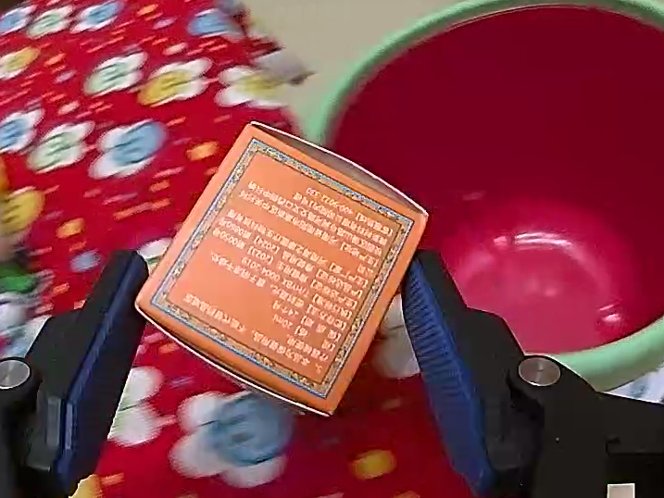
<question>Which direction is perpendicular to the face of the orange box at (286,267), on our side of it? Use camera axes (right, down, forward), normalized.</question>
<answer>(0.19, -0.33, -0.92)</answer>
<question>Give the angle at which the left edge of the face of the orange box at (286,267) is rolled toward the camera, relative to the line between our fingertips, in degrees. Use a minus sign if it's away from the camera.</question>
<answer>6</answer>
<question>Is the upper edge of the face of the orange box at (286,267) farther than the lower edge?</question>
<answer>yes</answer>
